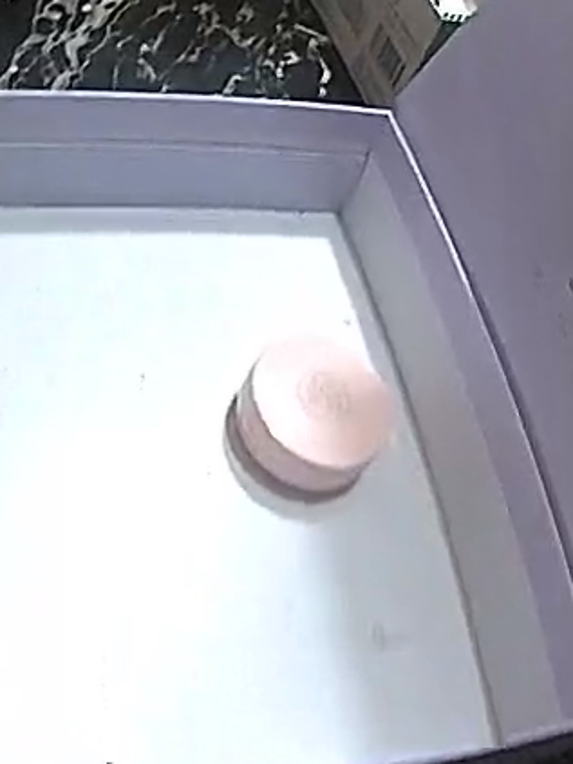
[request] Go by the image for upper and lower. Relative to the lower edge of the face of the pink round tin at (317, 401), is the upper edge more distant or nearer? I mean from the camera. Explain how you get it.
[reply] Normal (right, down, forward): x=0.35, y=-0.50, z=-0.79
Result: More distant.
